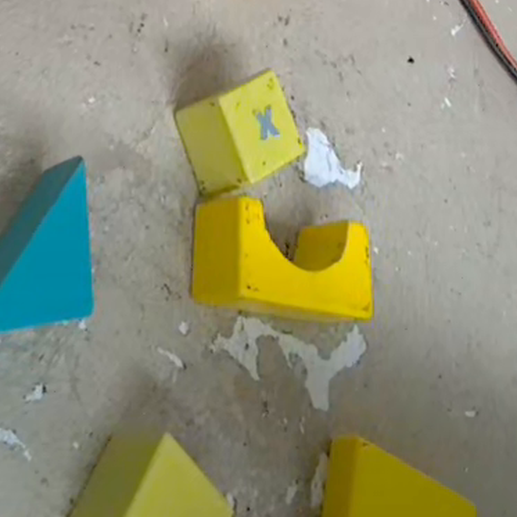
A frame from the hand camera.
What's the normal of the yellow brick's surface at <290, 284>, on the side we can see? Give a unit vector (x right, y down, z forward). x=0.61, y=-0.10, z=-0.79
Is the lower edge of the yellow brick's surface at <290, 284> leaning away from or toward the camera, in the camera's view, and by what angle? 7° toward
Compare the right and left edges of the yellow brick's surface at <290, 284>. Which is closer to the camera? left
